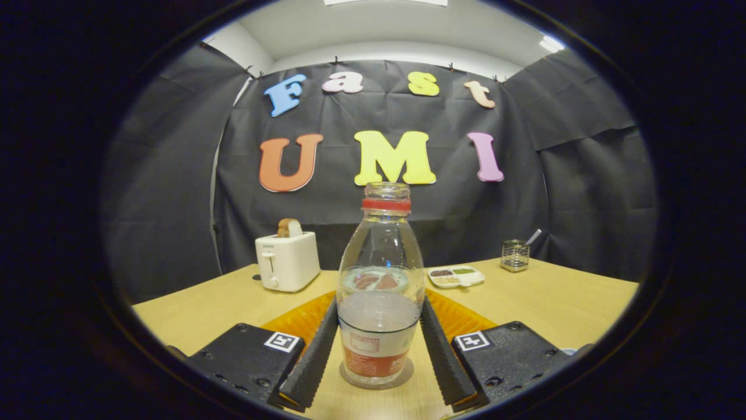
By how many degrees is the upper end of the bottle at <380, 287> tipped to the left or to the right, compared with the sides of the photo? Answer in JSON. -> {"direction": "right", "degrees": 5}
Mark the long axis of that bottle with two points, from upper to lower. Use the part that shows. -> <388, 182> and <371, 387>
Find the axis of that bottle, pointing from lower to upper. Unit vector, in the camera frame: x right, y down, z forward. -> x=0.06, y=-0.98, z=0.16
